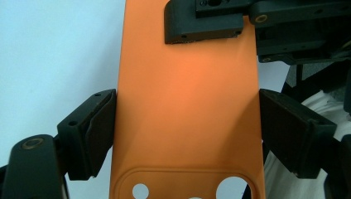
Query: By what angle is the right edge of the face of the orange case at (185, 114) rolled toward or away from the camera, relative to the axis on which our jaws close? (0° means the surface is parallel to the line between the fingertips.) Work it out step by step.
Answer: Normal (right, down, forward): (0.00, -0.19, -0.98)
Line between the fingertips: (1.00, 0.00, 0.00)
Result: 0 deg
